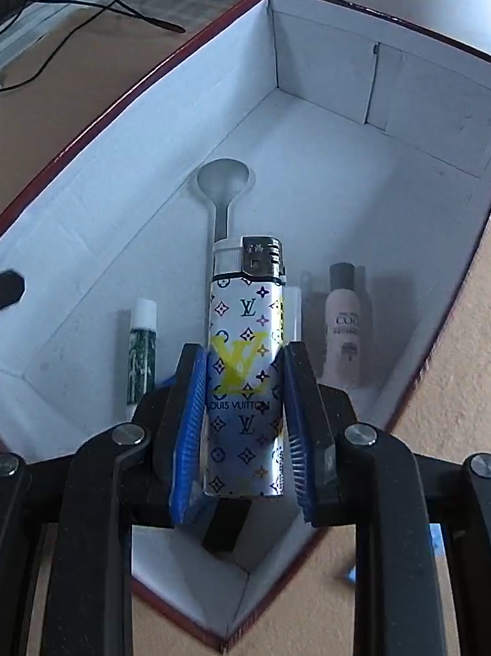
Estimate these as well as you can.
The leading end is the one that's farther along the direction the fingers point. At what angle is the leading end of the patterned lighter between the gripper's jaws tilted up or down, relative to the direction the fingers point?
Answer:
53 degrees up
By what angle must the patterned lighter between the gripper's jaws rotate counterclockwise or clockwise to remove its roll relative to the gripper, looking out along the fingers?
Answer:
Turn it 2 degrees clockwise
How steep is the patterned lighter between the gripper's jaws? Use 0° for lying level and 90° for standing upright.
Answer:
7 degrees
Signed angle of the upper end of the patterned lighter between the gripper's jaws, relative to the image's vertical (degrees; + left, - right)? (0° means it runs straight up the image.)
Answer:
1
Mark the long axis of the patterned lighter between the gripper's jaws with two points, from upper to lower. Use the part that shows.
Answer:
(241, 236) and (247, 497)
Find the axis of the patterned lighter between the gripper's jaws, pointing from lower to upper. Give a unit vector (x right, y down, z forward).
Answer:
x=-0.03, y=-0.98, z=0.20
